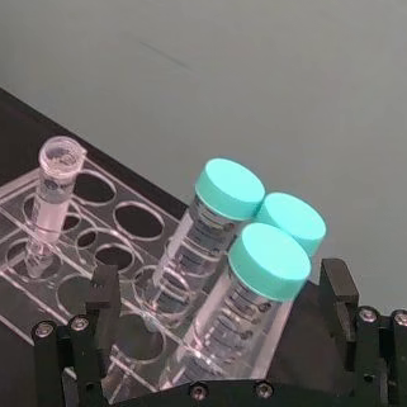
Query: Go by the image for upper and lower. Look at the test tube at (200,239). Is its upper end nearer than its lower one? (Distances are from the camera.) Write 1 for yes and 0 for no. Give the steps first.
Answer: Ends: upper (242,165); lower (155,319)
Axis, lower to upper (right, down, forward): x=0.43, y=-0.77, z=-0.47
Result: 1
